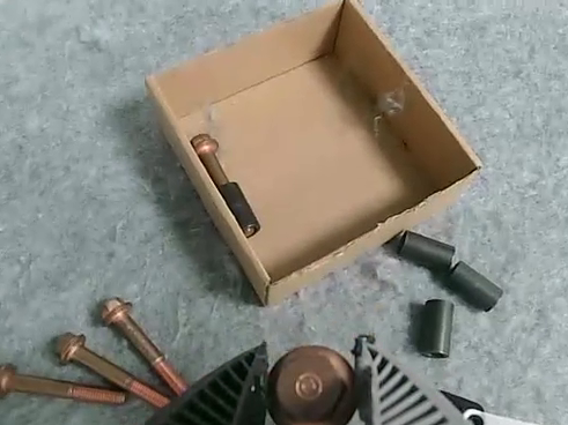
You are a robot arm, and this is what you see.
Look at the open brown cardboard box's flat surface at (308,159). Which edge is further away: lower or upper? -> The upper edge
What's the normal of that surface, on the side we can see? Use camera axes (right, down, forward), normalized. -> (0.04, -0.43, -0.90)
